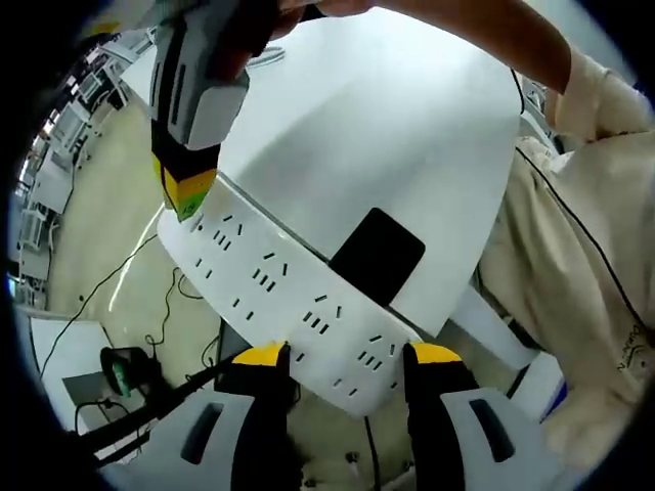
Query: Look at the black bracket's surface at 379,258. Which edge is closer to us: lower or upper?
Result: The lower edge.
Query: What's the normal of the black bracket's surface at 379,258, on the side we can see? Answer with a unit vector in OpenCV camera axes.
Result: (-0.01, -0.20, -0.98)
